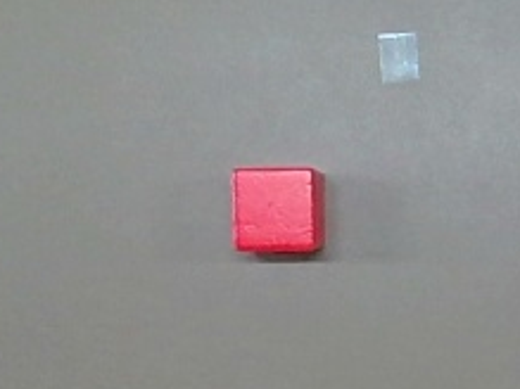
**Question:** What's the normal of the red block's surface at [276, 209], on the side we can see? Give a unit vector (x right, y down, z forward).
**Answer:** x=-0.20, y=0.00, z=-0.98

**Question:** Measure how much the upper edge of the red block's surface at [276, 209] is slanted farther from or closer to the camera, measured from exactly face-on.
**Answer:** Closer to the camera by 1°.

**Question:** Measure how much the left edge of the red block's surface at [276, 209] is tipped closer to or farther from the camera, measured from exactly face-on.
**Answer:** Farther from the camera by 11°.

